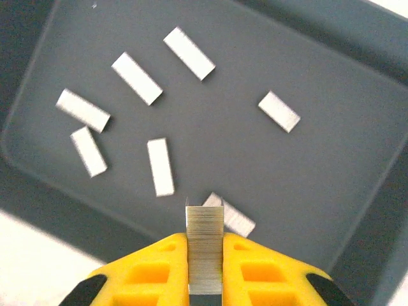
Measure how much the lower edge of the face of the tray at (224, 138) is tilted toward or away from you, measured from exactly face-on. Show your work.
Normal (right, down, forward): x=-0.04, y=0.08, z=-1.00
Result: away from me by 1 degree
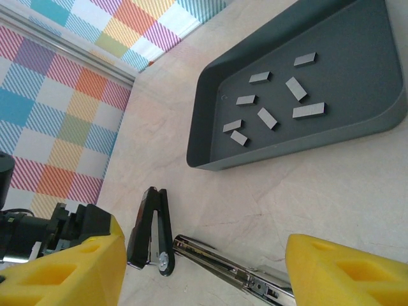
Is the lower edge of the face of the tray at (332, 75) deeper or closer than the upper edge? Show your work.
Normal (right, down, forward): x=-0.75, y=-0.32, z=-0.58
Result: closer
